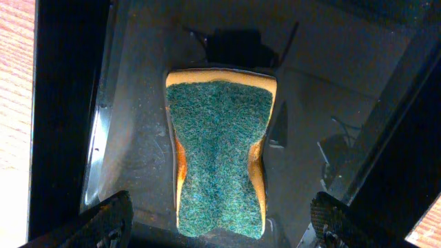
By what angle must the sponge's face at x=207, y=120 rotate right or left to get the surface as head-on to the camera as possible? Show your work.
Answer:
Normal (right, down, forward): (-0.08, 0.25, -0.97)
Result: Turn it right by 8 deg.
